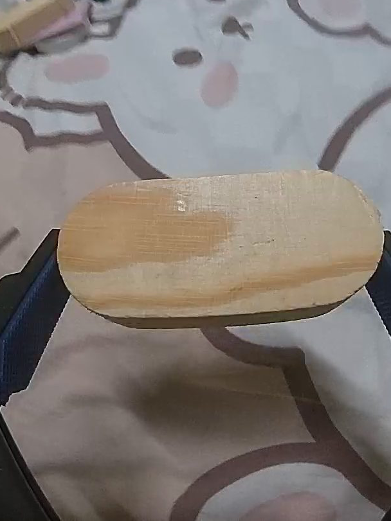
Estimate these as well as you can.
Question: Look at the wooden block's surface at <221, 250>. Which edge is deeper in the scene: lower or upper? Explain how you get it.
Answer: Normal (right, down, forward): [-0.08, -0.21, -0.97]
Result: the upper edge

